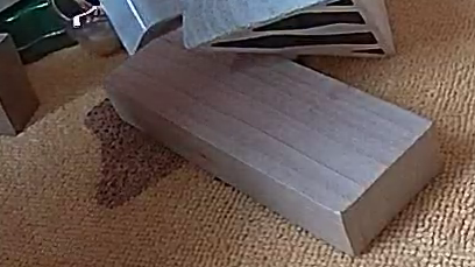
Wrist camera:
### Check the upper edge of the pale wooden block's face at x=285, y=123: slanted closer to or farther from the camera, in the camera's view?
farther

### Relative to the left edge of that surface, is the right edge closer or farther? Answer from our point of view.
closer

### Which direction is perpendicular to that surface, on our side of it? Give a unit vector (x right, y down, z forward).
(-0.32, -0.70, -0.64)

